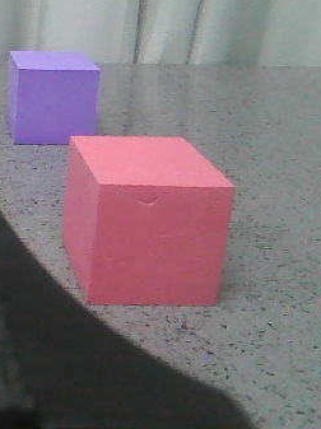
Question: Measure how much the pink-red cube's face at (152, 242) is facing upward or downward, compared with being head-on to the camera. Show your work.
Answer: Normal (right, down, forward): [0.29, 0.45, -0.84]
Result: 31° downward

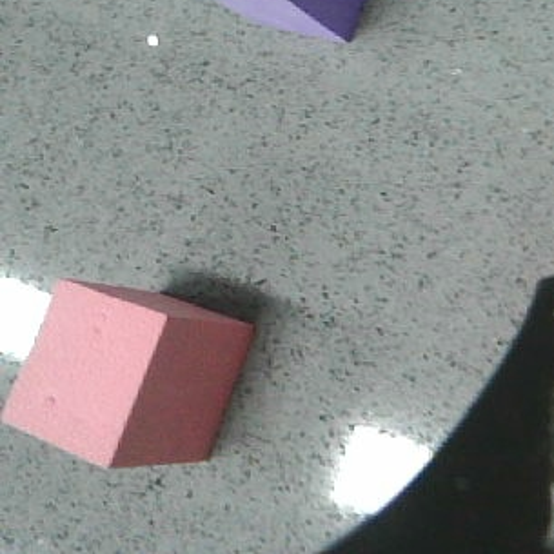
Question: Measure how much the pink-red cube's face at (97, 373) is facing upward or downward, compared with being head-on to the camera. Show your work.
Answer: Normal (right, down, forward): [-0.60, -0.14, -0.79]
Result: 6° upward

